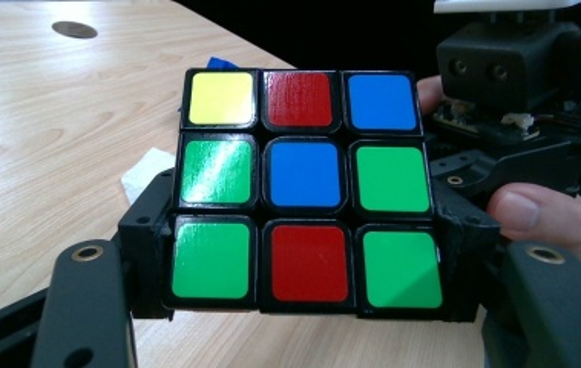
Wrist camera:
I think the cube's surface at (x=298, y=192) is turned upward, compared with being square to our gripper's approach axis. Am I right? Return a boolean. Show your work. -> Normal (right, down, forward): x=0.05, y=-0.30, z=-0.95
Fingers: x=-0.10, y=-0.30, z=0.95
Result: True
